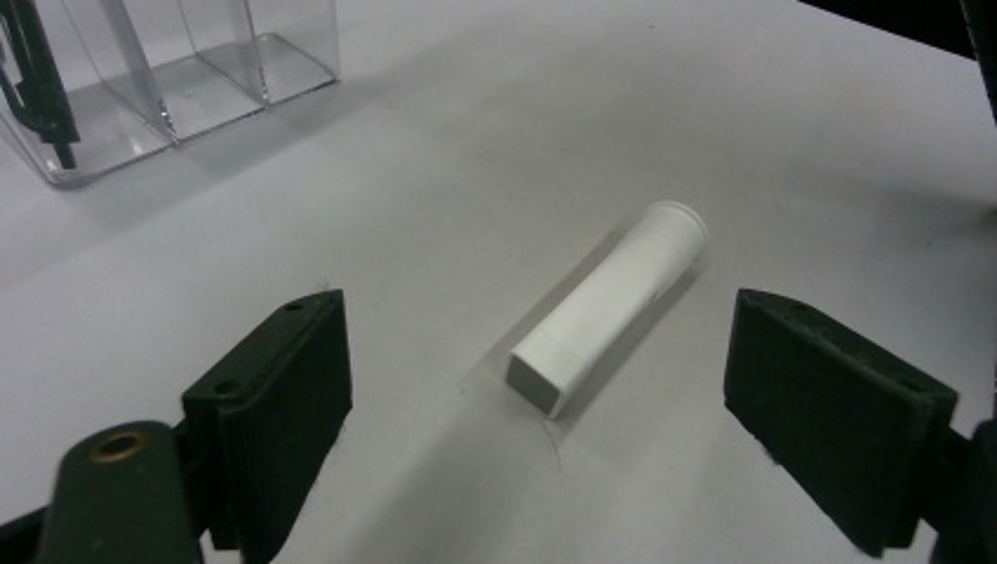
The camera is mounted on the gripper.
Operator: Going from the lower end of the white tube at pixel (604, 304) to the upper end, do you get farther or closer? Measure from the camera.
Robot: Farther
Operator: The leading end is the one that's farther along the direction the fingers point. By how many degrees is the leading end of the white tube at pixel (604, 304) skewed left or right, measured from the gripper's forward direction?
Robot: 45 degrees right
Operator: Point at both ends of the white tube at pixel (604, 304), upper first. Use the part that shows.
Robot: (694, 212) and (519, 391)
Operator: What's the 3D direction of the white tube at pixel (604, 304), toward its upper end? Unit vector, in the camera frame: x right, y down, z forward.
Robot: [0.66, -0.54, 0.52]
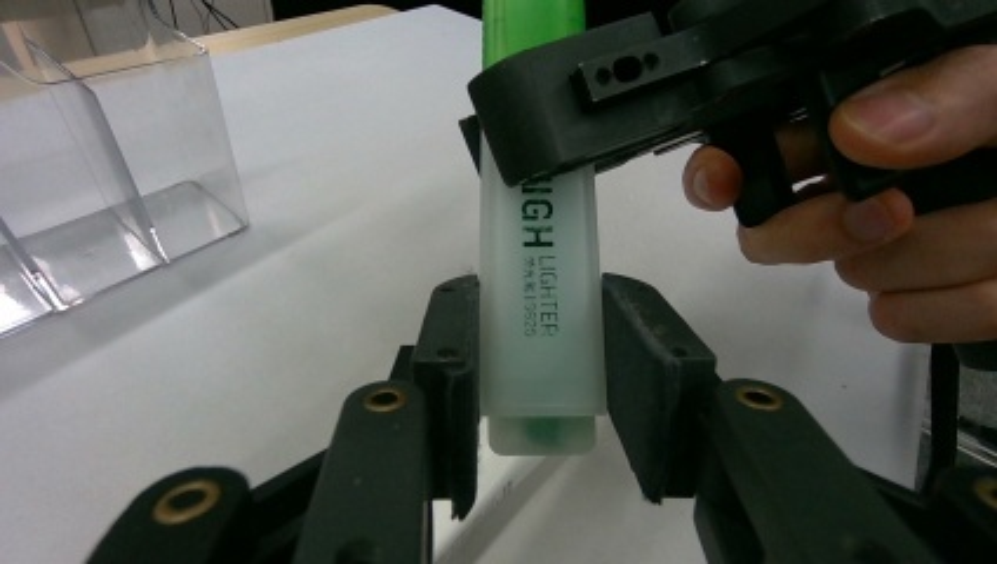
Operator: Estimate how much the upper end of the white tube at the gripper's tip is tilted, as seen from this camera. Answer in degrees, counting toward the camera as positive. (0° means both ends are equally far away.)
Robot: -5
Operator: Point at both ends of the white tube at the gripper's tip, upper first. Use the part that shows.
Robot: (544, 143) and (536, 453)
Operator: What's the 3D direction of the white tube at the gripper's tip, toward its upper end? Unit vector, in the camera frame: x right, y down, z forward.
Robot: [0.04, -0.99, 0.10]
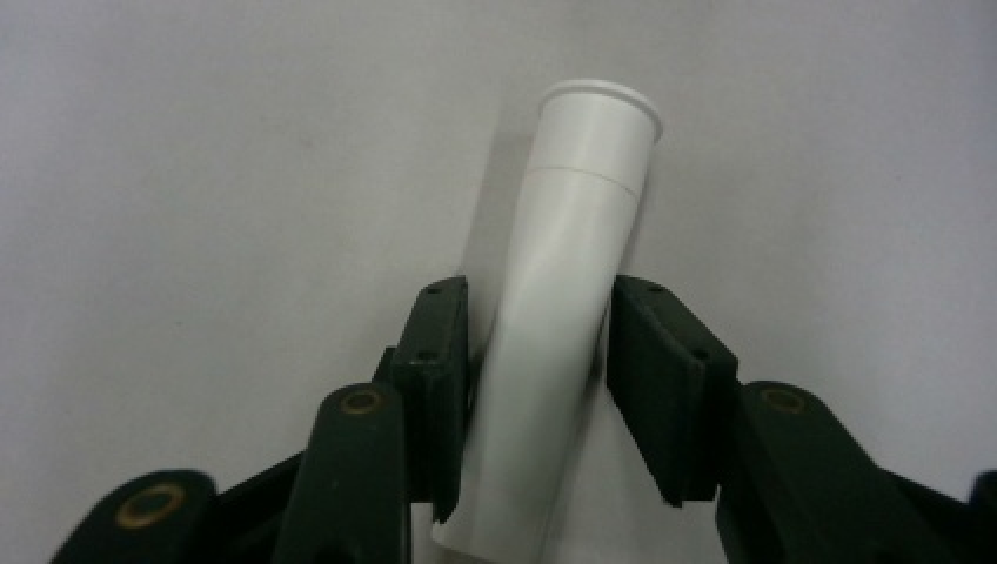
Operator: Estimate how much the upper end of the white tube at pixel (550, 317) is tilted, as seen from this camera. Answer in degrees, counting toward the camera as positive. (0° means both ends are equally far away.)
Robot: -7
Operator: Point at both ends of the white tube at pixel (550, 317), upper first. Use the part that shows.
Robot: (607, 82) and (490, 561)
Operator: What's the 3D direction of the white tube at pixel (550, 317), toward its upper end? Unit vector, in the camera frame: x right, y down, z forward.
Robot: [0.25, -0.96, 0.14]
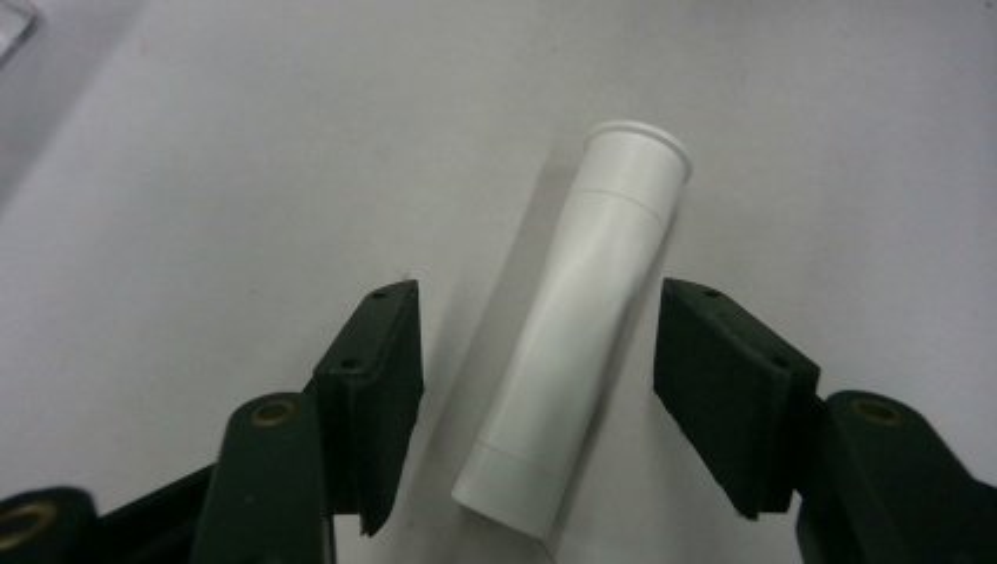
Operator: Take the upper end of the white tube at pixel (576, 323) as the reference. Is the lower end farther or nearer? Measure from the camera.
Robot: Nearer
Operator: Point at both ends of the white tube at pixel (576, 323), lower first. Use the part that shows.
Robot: (499, 521) and (652, 127)
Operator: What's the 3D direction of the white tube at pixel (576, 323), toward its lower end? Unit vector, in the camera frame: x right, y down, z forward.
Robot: [-0.39, 0.89, -0.24]
